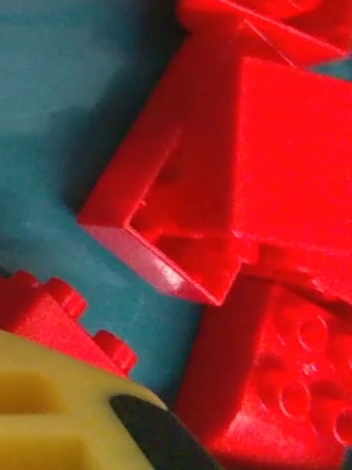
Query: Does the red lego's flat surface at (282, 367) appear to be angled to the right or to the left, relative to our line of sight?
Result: Right.
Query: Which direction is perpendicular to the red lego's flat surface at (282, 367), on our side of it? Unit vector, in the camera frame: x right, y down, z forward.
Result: (0.55, -0.03, -0.84)
